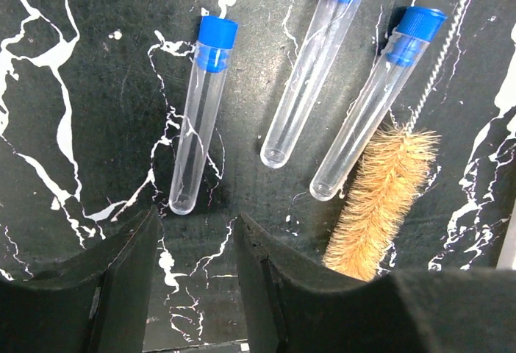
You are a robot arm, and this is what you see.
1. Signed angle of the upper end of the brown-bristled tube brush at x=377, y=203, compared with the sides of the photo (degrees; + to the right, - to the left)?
23
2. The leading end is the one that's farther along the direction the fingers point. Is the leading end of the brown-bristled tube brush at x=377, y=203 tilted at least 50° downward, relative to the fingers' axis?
No.
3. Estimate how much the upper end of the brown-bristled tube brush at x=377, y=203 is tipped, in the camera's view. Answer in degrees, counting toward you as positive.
29
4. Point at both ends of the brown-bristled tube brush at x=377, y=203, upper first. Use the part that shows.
x=410, y=126 and x=346, y=276
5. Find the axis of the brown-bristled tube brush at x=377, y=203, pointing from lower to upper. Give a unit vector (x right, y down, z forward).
x=0.16, y=-0.87, z=-0.47
